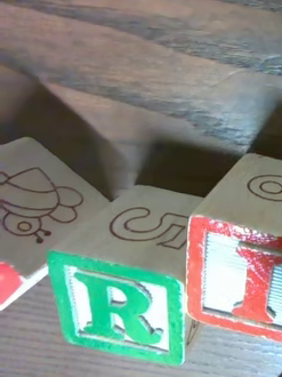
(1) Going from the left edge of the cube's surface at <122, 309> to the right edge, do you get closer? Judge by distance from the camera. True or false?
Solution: True
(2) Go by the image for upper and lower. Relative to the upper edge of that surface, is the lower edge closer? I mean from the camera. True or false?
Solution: False
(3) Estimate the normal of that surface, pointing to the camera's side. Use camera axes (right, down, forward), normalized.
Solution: [-0.54, 0.46, -0.71]
